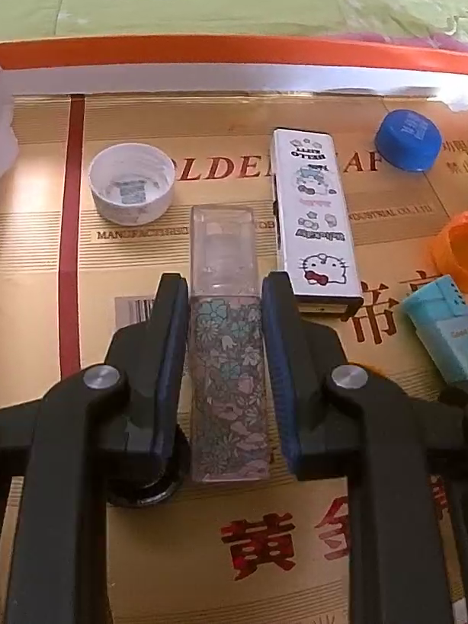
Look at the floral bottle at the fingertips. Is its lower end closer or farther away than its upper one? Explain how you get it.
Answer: Ends: lower (x=230, y=483); upper (x=223, y=206)
Axis, upper to lower (right, down, forward): x=0.03, y=0.95, z=-0.30
Result: closer
